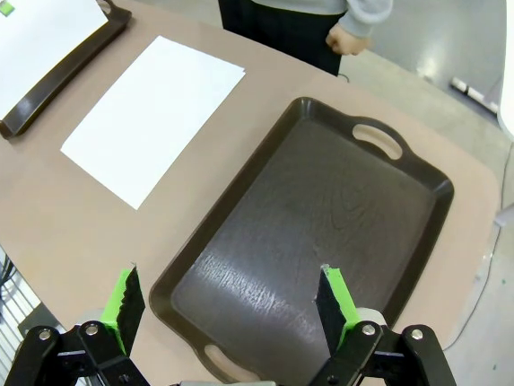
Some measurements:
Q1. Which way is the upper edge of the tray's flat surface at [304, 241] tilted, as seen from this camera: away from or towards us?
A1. Away from us

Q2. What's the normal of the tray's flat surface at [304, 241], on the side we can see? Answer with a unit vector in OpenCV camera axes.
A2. [-0.05, -0.35, -0.94]

